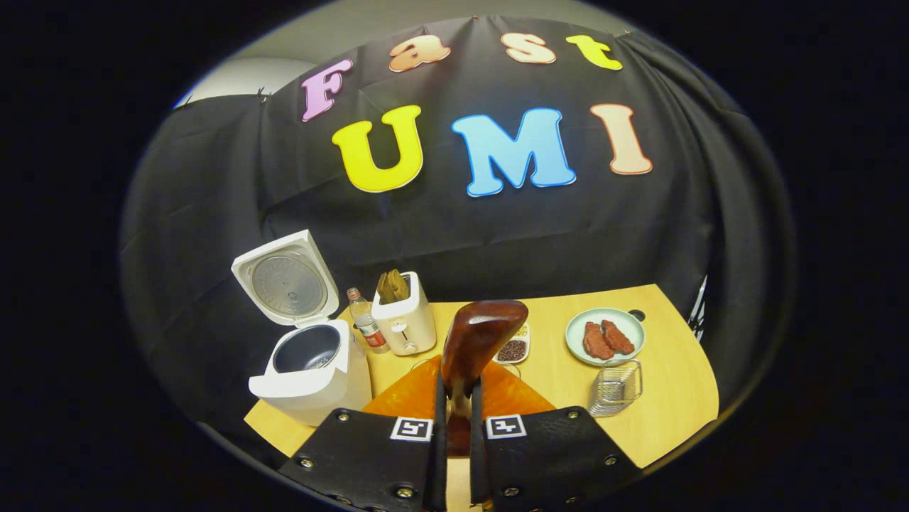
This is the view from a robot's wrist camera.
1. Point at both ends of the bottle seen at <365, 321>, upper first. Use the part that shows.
<351, 287> and <382, 353>
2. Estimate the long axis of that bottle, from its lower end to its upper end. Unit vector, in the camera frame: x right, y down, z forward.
(-0.18, -0.95, -0.27)
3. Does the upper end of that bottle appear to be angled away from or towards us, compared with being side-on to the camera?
towards us
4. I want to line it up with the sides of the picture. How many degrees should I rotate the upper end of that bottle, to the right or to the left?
turn it to the right by 25°
